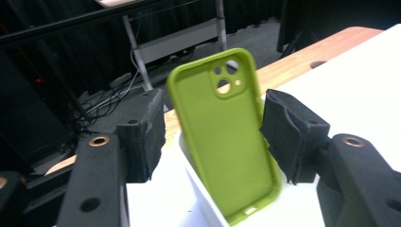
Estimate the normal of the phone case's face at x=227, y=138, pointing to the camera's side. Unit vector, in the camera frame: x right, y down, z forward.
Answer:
(0.33, 0.14, -0.93)
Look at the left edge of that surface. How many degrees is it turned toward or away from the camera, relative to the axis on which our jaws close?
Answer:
20° toward the camera
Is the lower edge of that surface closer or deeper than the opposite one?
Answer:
deeper
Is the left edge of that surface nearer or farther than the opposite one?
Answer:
nearer
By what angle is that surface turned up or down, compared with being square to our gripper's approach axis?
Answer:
10° up
